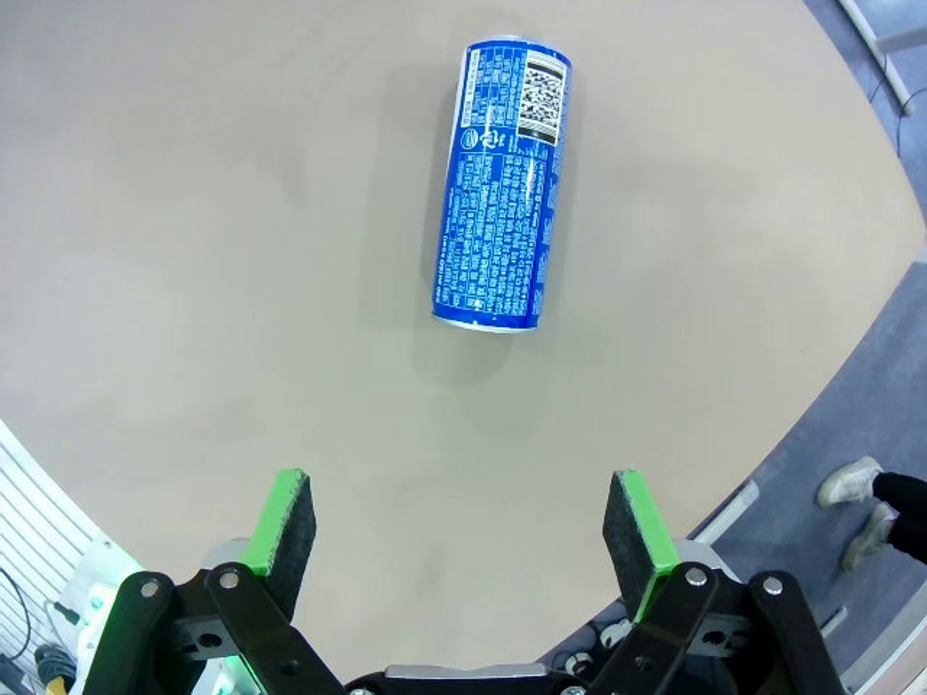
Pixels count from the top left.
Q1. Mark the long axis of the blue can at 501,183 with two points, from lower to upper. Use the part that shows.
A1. 484,330 and 518,37

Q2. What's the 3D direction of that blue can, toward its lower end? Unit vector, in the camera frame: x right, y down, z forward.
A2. (-0.11, 0.97, 0.20)

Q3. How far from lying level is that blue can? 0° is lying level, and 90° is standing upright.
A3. 0°

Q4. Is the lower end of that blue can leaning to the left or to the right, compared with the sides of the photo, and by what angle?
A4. 7° left

